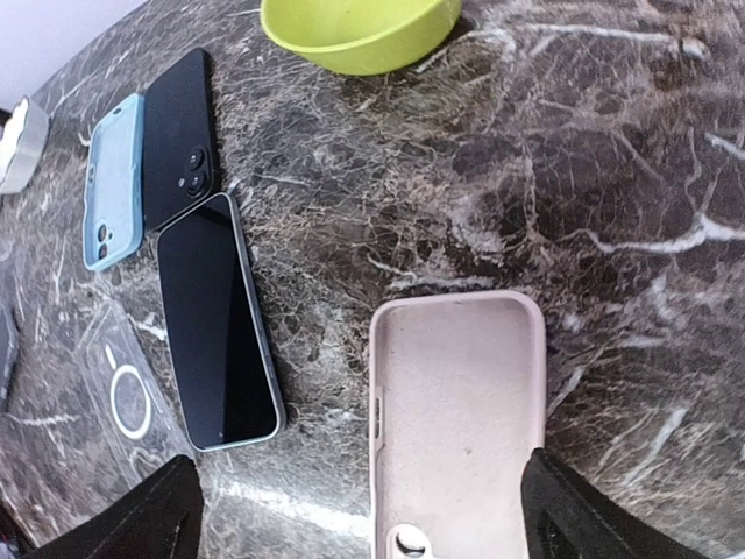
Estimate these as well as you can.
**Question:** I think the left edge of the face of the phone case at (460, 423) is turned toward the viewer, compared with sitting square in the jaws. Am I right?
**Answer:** No

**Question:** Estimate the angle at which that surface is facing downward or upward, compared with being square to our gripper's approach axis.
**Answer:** Upward by 33°

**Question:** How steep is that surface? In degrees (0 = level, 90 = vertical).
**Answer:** 0°

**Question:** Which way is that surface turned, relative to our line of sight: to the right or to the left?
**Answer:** To the left

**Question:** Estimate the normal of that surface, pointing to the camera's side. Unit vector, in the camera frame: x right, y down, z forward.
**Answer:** x=-0.36, y=-0.13, z=-0.92

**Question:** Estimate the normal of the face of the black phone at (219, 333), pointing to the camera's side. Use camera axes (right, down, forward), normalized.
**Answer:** x=-0.33, y=-0.15, z=-0.93

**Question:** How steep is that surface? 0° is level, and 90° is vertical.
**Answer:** 2°

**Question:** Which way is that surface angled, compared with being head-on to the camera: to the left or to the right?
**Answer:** To the left

